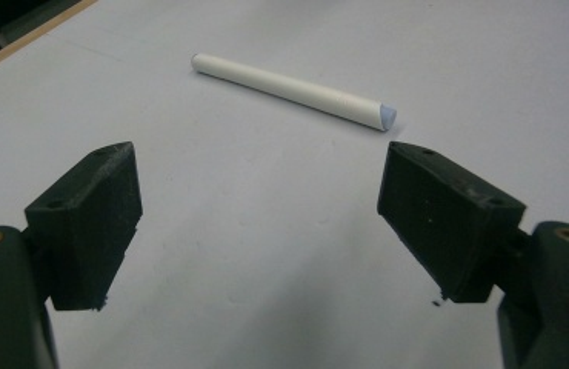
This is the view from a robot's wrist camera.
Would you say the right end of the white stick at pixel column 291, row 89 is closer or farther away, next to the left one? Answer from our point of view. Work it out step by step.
Ends: right column 393, row 120; left column 192, row 59
Axis, left to right (right, down, forward): [0.80, 0.40, -0.44]
Result: closer
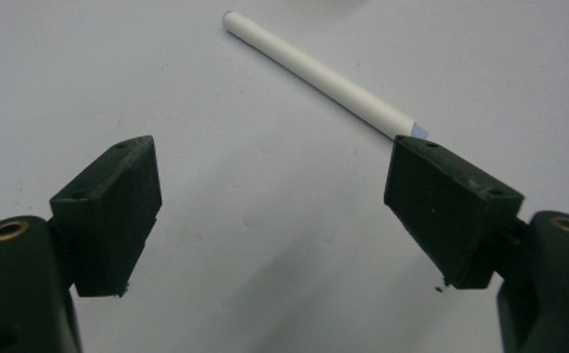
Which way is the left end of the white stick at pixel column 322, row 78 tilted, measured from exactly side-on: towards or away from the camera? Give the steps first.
Ends: left column 224, row 16; right column 421, row 141
Axis, right to left (right, down, forward): [-0.69, -0.61, 0.38]
Result: away
